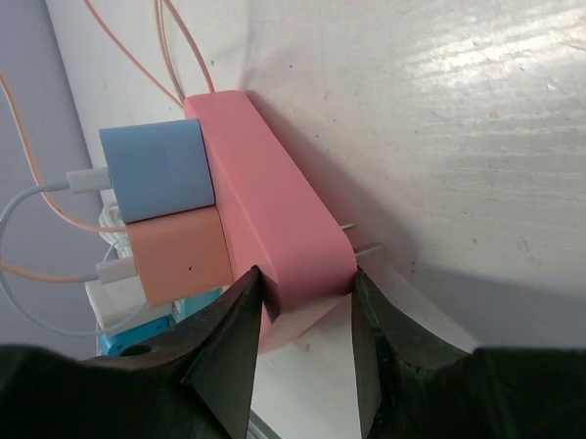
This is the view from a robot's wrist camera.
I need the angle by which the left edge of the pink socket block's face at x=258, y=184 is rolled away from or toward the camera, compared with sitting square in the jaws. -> 3° toward
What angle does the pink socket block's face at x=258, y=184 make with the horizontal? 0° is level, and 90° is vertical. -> 77°
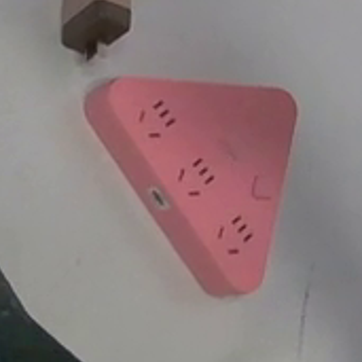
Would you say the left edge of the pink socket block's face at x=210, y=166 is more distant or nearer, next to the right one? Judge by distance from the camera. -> nearer
